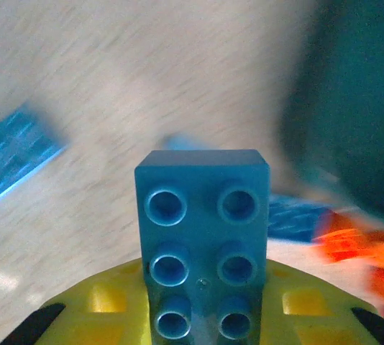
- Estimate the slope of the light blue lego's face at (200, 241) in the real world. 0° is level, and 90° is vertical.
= 16 degrees
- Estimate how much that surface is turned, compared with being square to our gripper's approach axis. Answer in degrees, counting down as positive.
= -13
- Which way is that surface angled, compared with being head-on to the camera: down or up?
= down
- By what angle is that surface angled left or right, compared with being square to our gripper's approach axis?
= 2 degrees right
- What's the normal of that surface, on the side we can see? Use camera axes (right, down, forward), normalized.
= [-0.02, 0.25, -0.97]
